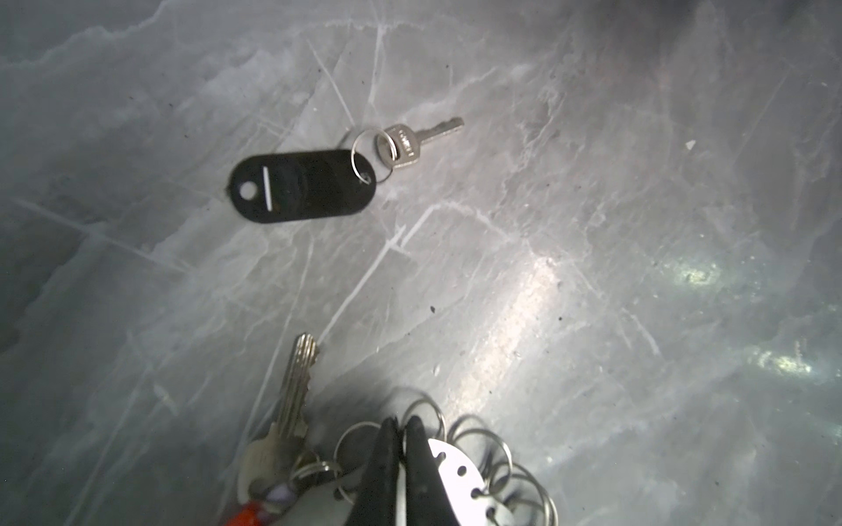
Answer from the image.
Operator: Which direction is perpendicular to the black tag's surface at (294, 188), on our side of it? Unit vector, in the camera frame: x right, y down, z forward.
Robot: x=0.19, y=-0.06, z=-0.98
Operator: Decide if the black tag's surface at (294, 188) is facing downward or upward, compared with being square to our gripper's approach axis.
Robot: Upward
